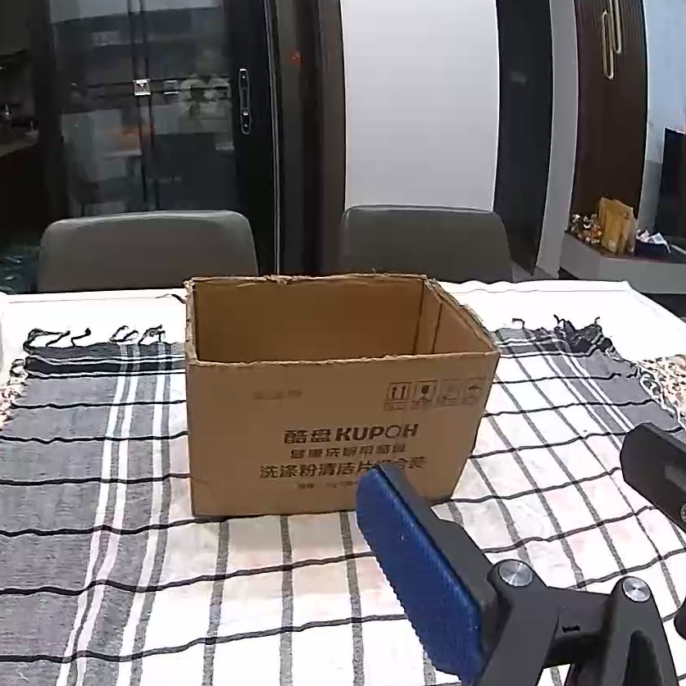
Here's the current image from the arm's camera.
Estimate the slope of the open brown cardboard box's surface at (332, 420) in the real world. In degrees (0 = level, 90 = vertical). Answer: 89 degrees
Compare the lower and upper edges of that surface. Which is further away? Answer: the lower edge
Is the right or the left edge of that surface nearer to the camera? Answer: the left edge
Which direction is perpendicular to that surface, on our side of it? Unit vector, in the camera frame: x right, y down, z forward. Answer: (0.24, 0.49, -0.84)
